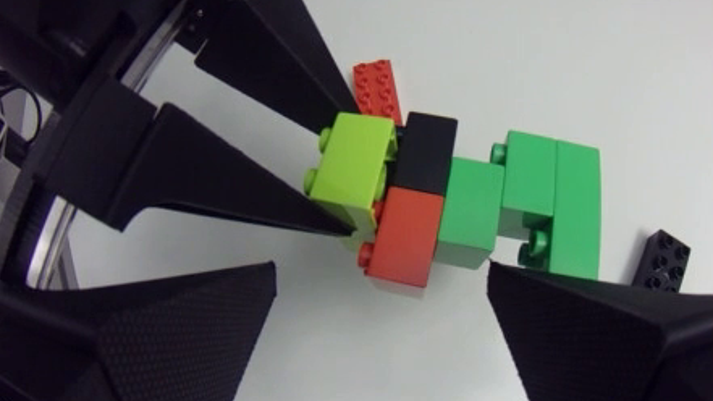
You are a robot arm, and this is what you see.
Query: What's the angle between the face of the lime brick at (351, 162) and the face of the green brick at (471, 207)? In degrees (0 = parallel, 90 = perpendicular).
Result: 2 degrees
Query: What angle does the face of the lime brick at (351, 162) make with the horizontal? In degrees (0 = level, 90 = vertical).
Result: 3 degrees
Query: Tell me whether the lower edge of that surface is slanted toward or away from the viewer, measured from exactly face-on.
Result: Toward the viewer
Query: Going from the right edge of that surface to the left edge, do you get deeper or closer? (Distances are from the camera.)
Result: Deeper
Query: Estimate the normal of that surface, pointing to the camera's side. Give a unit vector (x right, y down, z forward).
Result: x=-0.17, y=-0.36, z=-0.92
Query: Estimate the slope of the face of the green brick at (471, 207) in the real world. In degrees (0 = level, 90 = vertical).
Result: 3 degrees
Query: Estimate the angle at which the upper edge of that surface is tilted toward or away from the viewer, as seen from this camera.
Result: 22 degrees away from the viewer
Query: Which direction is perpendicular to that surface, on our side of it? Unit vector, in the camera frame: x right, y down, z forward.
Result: x=-0.16, y=-0.38, z=-0.91
